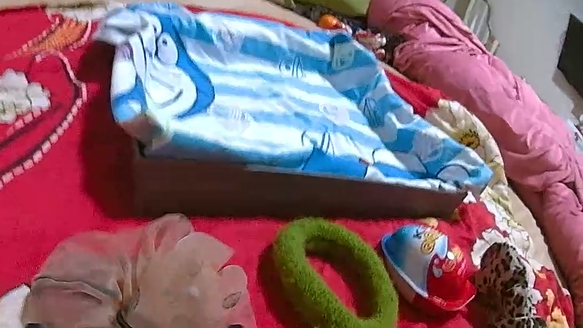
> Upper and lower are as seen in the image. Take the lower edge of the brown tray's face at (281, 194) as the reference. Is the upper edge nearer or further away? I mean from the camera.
Nearer
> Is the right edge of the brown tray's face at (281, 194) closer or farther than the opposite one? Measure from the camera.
Farther
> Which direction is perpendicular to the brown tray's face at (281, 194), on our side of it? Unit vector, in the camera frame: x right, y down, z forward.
(0.44, 0.54, -0.72)
